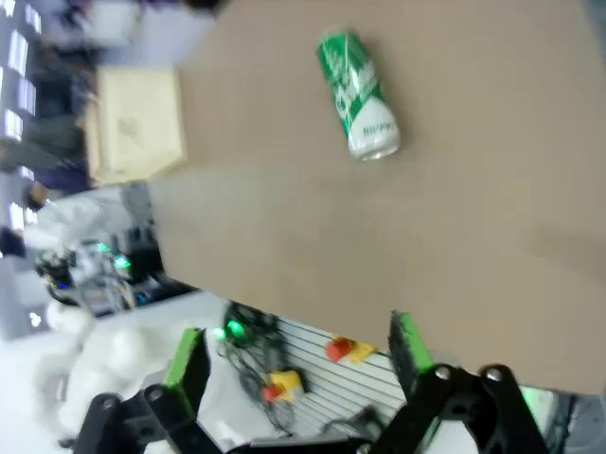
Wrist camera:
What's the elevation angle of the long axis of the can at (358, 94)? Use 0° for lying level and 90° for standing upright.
1°
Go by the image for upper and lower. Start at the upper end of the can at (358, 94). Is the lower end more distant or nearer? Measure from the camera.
nearer
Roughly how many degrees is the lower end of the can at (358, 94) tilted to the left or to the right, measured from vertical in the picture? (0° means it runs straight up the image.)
20° right
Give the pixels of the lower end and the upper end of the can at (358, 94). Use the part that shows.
(380, 157) and (334, 31)
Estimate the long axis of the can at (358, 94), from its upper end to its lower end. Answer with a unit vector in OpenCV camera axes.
(0.27, 0.96, -0.08)
